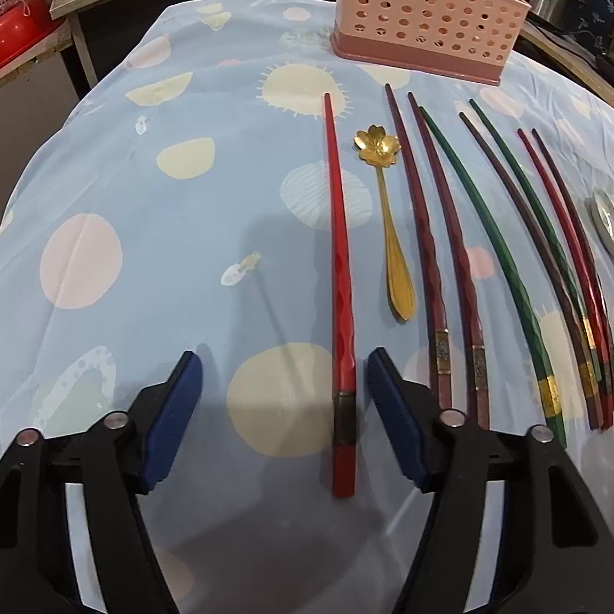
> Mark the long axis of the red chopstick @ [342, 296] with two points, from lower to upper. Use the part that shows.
[342, 497] and [326, 93]
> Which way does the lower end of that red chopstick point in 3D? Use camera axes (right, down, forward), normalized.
[-0.01, 0.92, -0.40]
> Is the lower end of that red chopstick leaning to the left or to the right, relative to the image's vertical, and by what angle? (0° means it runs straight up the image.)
To the right by 2°.
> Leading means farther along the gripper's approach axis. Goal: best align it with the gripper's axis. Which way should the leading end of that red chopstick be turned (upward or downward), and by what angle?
Turn it downward by 44°.
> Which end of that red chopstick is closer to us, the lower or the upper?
The lower end.
